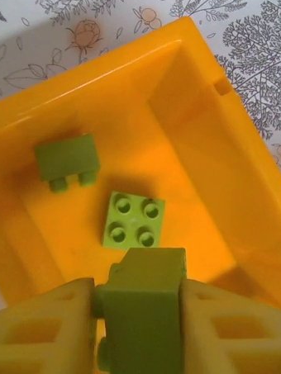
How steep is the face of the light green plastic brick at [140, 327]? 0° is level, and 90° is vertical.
24°
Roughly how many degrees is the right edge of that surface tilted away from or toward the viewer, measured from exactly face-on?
toward the viewer by 10°
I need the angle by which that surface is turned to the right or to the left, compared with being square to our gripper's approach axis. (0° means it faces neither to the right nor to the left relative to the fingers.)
to the left by 9°
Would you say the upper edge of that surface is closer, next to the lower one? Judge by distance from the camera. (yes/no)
yes
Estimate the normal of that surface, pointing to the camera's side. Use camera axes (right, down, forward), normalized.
x=-0.13, y=0.22, z=-0.97
